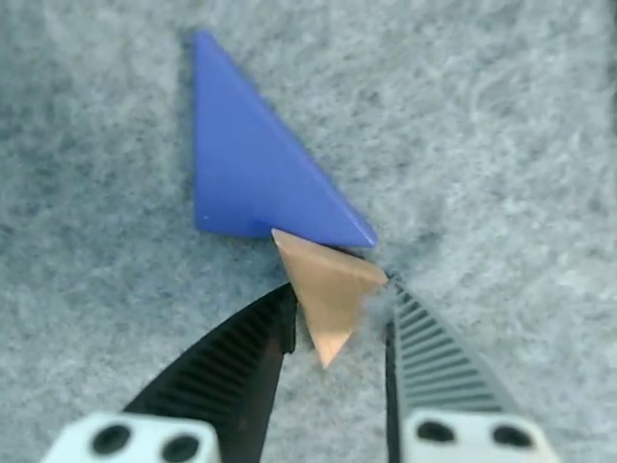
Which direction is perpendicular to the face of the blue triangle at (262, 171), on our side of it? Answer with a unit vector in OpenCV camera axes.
(-0.07, 0.34, -0.94)
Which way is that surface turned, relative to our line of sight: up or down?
Down.
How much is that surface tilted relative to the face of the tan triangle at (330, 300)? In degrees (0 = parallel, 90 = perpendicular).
11°.
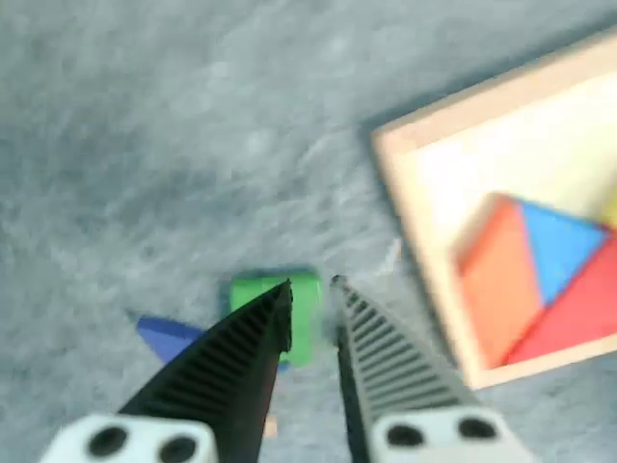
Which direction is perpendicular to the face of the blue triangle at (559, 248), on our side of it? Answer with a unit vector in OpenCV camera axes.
(-0.03, 0.47, -0.88)
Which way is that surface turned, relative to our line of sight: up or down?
Down.
